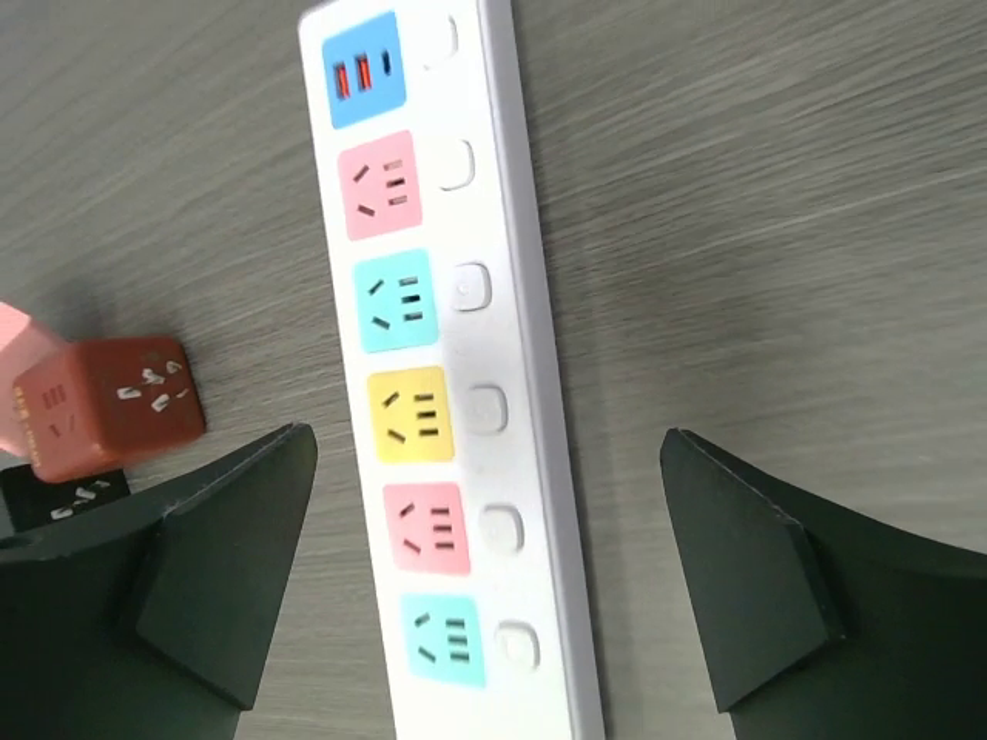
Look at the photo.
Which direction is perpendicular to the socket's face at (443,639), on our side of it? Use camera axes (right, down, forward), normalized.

[-0.44, 0.09, -0.89]

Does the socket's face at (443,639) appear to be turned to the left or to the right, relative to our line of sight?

To the left.

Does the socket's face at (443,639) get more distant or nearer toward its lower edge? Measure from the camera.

More distant.

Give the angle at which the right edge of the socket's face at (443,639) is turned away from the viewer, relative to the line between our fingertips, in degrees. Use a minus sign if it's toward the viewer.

-26

